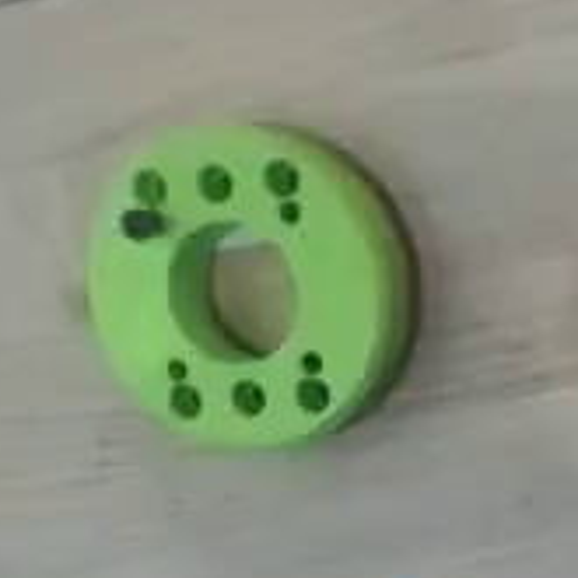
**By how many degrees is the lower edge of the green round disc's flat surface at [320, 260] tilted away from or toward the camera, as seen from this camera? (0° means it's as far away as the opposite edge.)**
2° away from the camera.

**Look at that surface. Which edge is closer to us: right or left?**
The right edge.

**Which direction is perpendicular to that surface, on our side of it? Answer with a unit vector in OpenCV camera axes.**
(-0.45, 0.05, -0.89)

